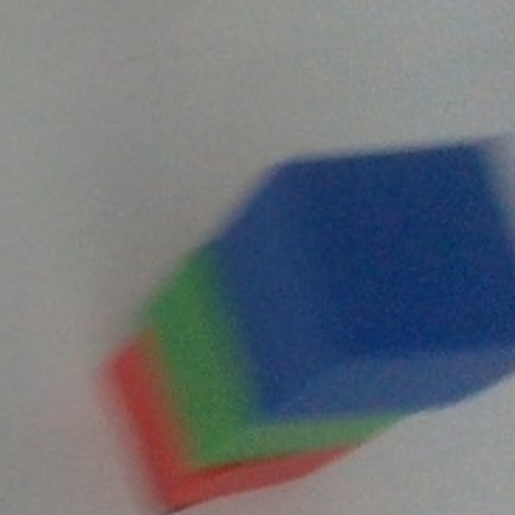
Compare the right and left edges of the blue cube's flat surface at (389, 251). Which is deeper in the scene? right
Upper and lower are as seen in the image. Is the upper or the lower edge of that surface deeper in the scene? upper
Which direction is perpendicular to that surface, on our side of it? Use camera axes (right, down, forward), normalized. (0.34, -0.34, -0.87)
